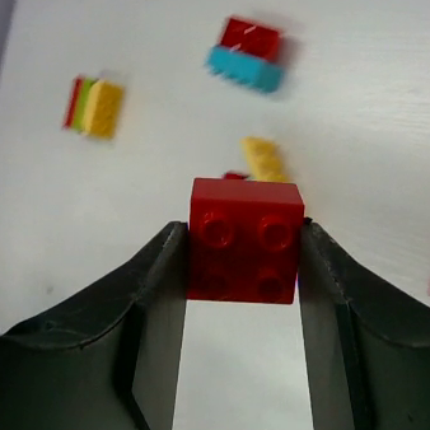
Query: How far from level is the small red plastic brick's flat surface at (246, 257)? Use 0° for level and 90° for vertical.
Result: 47°
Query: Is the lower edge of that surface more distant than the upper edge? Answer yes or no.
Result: yes
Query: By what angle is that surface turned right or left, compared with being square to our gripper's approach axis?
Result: right by 3°
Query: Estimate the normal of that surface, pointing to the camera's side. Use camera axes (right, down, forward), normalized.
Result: x=-0.02, y=0.32, z=-0.95
